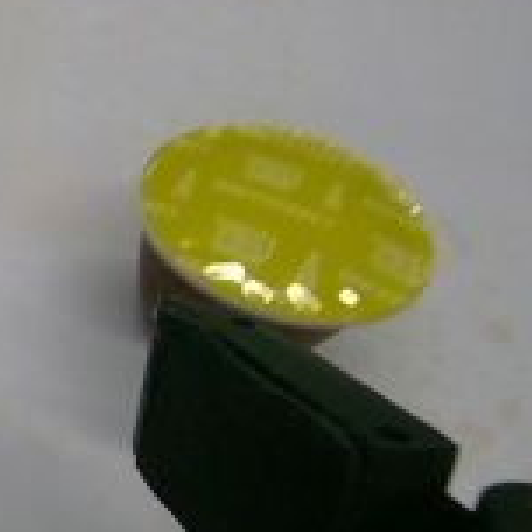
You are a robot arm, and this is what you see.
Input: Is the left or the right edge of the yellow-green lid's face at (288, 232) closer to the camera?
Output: Left
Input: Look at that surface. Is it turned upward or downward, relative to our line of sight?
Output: Up
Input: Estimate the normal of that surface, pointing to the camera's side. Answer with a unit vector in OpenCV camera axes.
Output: [0.36, -0.55, -0.75]
